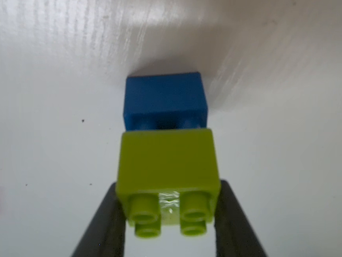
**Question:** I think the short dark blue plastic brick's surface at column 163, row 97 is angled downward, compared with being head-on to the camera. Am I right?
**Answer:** no

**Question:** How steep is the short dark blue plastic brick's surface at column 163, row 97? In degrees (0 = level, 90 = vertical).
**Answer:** 85°

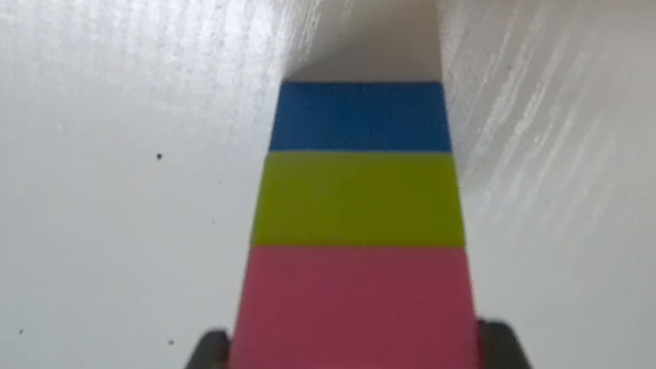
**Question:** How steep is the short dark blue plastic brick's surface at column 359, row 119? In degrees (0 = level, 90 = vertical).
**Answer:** 84°

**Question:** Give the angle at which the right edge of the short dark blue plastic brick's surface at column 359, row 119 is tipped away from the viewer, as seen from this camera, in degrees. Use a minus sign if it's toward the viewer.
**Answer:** 3

